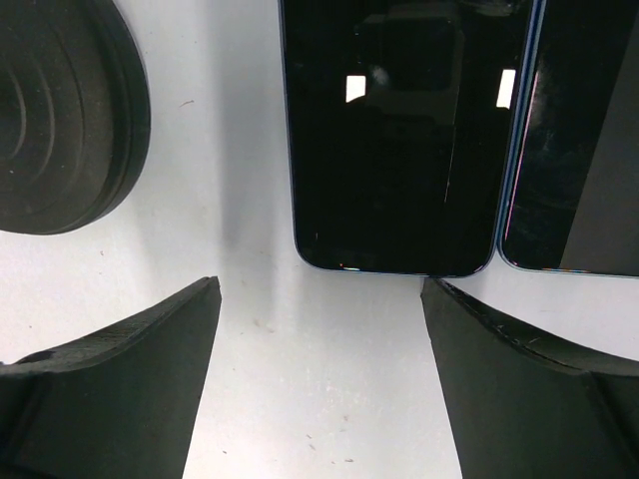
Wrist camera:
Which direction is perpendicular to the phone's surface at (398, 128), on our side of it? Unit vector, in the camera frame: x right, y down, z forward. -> [-0.19, 0.40, -0.89]
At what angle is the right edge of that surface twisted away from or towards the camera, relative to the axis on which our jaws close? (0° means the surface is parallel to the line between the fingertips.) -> 10° towards
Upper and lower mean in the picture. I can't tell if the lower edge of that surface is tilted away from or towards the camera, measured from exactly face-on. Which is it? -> away
